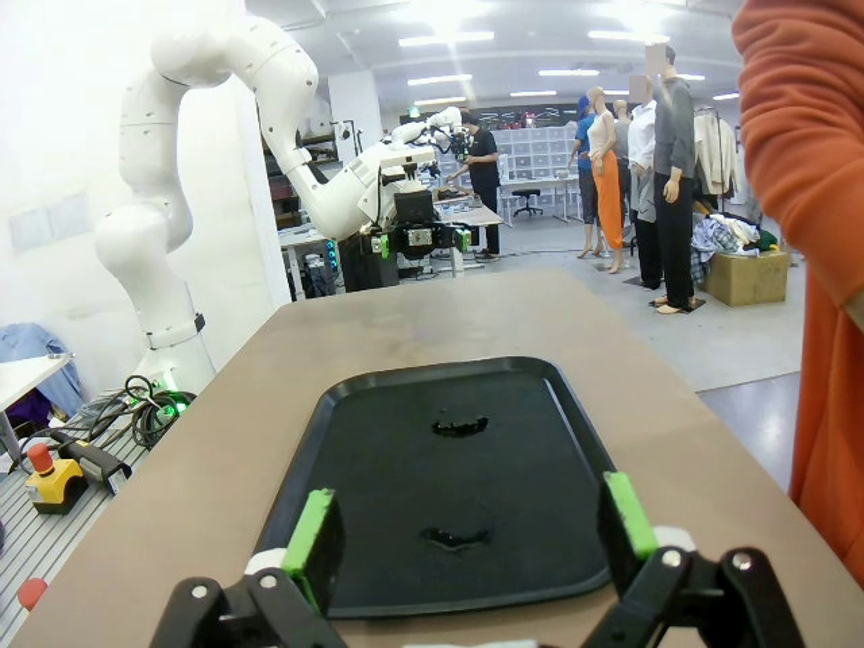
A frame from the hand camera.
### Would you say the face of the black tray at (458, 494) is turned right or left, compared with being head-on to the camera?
Left.

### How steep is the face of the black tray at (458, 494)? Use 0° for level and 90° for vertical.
1 degree.

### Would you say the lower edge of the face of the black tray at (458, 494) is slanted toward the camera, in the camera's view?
Yes.

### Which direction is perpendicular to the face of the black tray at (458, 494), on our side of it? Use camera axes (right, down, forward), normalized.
(-0.16, -0.93, -0.32)

